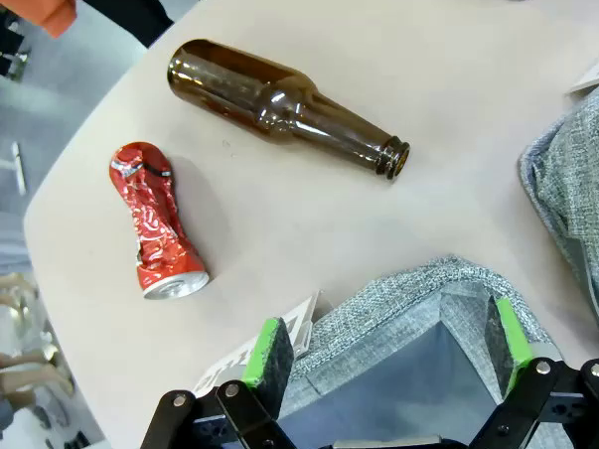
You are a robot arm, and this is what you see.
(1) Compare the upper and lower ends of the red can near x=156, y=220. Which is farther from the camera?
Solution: the upper end
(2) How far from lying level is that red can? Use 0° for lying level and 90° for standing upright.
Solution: 6 degrees
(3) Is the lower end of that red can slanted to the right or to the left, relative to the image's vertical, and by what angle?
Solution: 15 degrees to the right
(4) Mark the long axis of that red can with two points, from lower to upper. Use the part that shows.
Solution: x=179, y=297 and x=137, y=141
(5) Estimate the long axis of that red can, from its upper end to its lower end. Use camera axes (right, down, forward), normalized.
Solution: [0.40, 0.86, -0.32]
